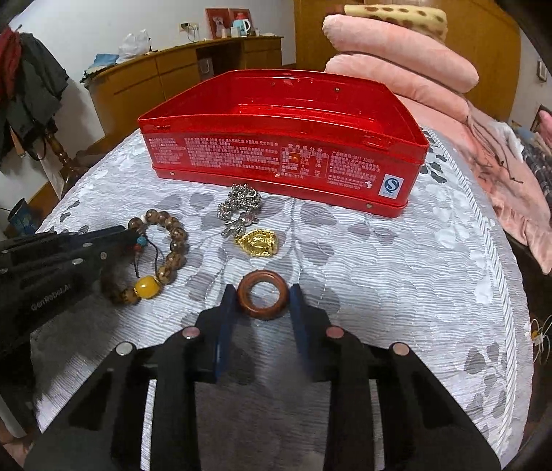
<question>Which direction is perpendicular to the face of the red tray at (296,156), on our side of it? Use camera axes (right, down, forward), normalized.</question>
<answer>[-0.27, 0.74, -0.61]</answer>
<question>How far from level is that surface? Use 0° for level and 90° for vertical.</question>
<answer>90 deg</answer>
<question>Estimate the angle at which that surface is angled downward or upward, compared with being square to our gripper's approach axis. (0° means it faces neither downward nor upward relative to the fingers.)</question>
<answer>37 deg down</answer>
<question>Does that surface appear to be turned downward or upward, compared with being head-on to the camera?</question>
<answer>down</answer>
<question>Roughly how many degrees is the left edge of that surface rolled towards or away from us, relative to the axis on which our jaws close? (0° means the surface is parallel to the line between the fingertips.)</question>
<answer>18 deg away</answer>
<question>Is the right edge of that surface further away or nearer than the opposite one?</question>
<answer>nearer</answer>
